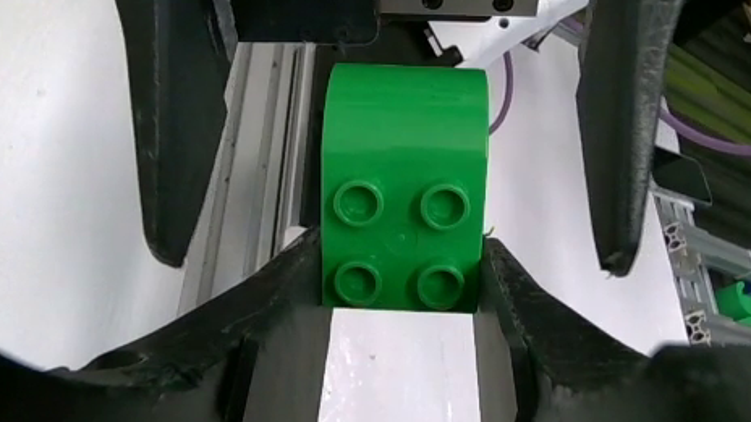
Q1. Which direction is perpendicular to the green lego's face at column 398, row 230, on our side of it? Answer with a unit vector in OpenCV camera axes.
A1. x=-0.09, y=0.29, z=-0.95

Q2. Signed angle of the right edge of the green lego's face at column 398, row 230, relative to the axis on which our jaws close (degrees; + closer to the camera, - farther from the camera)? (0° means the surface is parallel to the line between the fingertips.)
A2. 0

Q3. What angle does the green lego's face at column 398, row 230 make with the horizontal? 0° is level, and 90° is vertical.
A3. 56 degrees

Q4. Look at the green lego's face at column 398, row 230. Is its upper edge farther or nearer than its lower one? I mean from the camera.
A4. nearer

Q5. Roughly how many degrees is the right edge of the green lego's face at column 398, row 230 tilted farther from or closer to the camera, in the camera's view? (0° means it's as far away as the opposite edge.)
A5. 3 degrees closer to the camera

